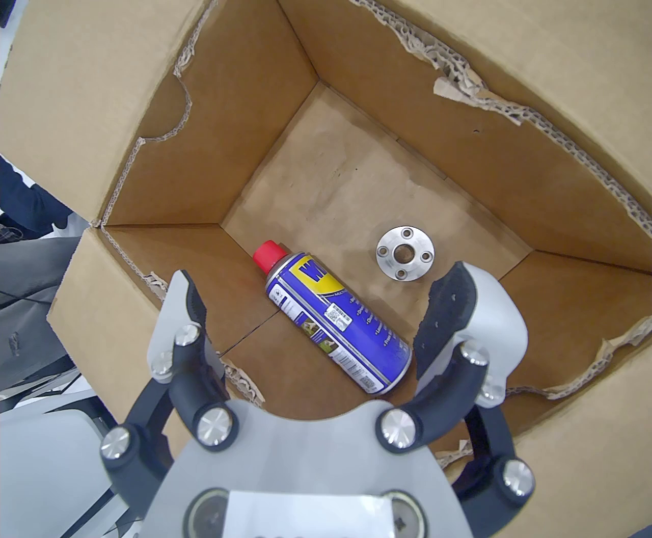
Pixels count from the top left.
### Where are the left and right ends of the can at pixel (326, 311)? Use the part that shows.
(260, 247) and (399, 381)

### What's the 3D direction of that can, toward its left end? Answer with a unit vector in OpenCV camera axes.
[-0.73, -0.68, 0.11]

